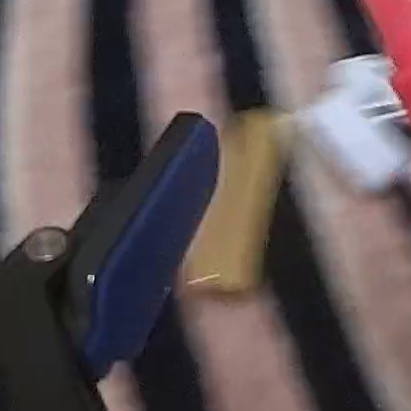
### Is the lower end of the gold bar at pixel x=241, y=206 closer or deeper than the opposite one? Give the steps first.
Ends: lower x=218, y=303; upper x=267, y=109
Axis, upper to lower (right, down, forward): x=-0.28, y=0.88, z=-0.38
Result: Closer.

